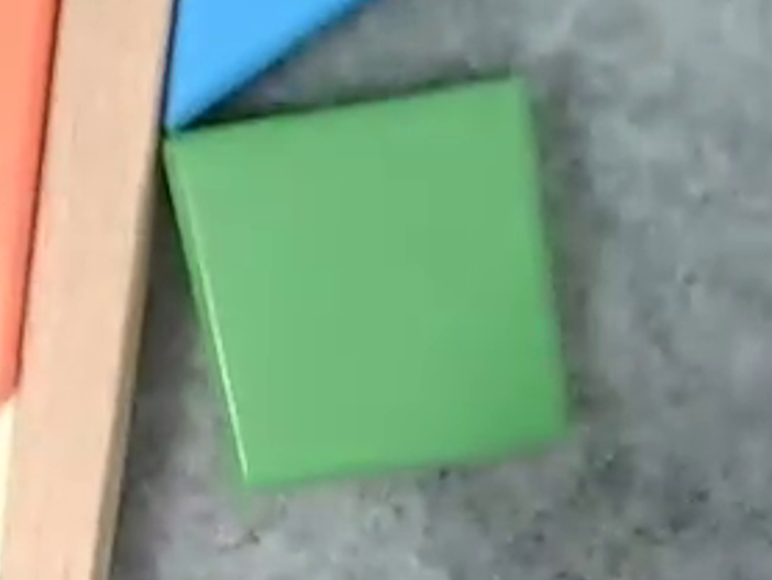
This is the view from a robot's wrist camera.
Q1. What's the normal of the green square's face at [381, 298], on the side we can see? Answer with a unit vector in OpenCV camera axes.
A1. [-0.01, 0.11, -0.99]

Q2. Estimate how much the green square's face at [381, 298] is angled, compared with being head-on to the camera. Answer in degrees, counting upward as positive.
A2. -7

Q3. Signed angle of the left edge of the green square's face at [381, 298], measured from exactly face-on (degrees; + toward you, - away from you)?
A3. -1

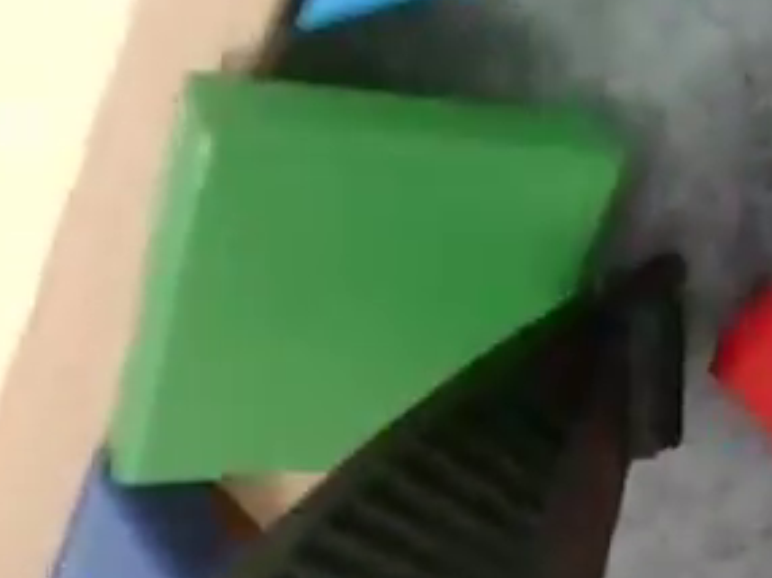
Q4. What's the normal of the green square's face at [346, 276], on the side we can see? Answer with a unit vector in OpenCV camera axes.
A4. [0.07, 0.61, -0.79]

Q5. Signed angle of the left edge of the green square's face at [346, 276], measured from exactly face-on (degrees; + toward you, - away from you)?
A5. 4

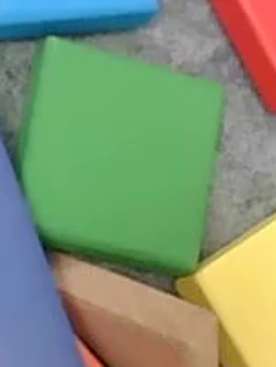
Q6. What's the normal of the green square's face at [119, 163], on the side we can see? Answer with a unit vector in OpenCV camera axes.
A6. [0.39, -0.25, -0.89]

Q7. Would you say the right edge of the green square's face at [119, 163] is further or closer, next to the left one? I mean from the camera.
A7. Further

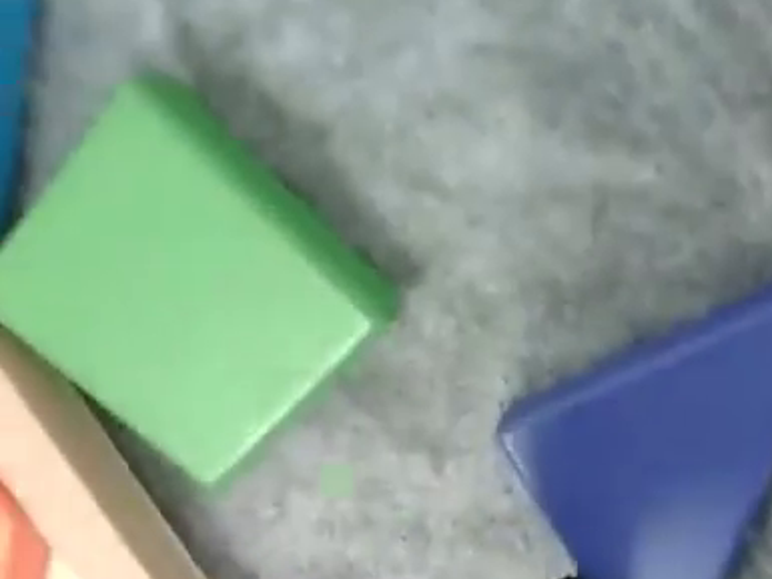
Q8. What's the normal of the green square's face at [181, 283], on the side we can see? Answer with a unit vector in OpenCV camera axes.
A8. [-0.29, 0.28, -0.91]

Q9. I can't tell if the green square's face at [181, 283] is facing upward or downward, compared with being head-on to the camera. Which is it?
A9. Downward

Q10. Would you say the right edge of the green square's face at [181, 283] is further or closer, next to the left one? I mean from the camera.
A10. Closer

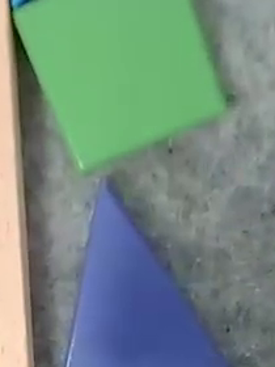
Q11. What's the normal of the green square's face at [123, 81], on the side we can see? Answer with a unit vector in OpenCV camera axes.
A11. [0.02, 0.04, -1.00]

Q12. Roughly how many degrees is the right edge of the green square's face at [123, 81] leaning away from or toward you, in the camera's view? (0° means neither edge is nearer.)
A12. 0°

